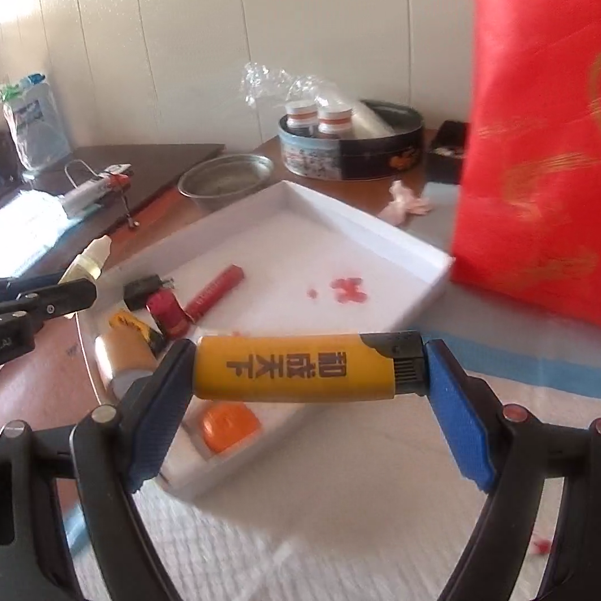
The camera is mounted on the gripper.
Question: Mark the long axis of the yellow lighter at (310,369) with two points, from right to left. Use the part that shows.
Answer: (426,361) and (193,368)

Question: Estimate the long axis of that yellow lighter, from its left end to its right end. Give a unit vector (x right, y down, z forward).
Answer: x=1.00, y=-0.03, z=-0.06

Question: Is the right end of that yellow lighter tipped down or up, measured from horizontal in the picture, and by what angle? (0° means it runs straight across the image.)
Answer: 2° up

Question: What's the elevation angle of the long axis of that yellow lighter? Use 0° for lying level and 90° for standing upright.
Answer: 3°

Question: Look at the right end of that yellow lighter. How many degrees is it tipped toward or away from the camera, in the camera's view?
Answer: 2° toward

